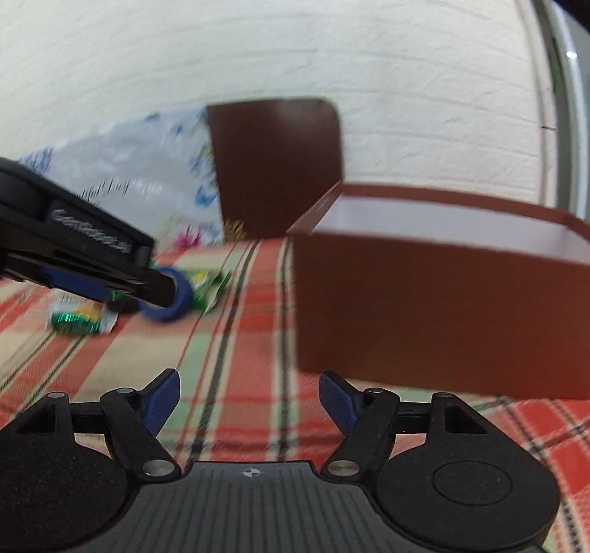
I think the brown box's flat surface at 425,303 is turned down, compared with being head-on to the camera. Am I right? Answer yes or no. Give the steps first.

Normal (right, down, forward): [-0.36, 0.43, -0.83]
Result: yes

